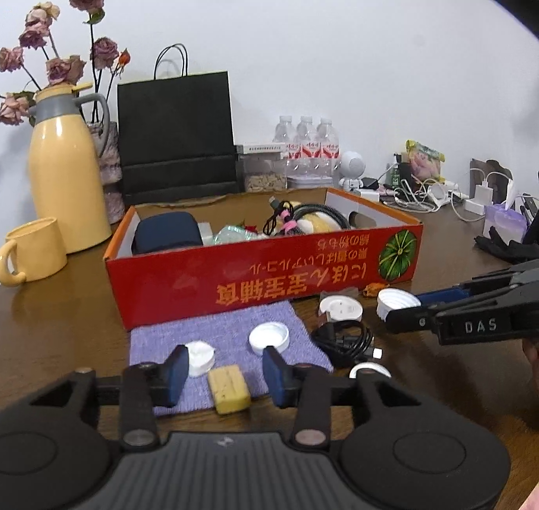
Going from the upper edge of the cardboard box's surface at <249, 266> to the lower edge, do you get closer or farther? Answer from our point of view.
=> farther
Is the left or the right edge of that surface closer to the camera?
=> left
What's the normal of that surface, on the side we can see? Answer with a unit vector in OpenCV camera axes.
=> [0.33, 0.39, -0.86]
